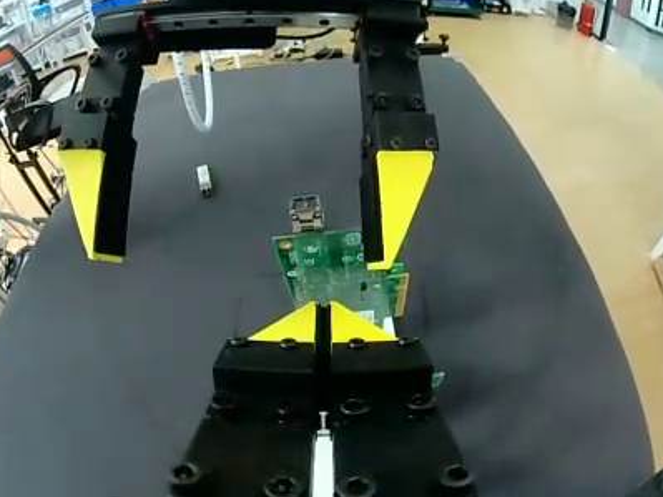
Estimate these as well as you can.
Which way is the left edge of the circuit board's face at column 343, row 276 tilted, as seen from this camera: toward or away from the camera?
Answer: Toward
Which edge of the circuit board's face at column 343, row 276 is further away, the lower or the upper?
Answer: Lower
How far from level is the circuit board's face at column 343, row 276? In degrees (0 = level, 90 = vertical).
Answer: 84°
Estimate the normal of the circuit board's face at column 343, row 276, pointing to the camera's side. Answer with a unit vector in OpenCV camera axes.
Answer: (0.13, 0.72, -0.69)
